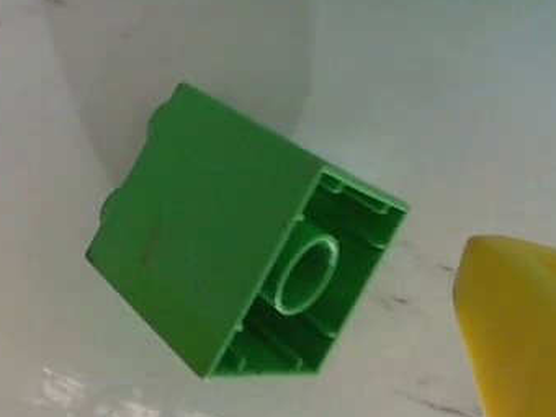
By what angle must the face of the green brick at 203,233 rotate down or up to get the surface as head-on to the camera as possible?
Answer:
Turn it 10 deg down.
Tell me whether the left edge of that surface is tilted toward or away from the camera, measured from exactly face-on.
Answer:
Away from the camera.
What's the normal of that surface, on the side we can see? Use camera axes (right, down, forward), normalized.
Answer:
x=-0.48, y=-0.17, z=-0.86
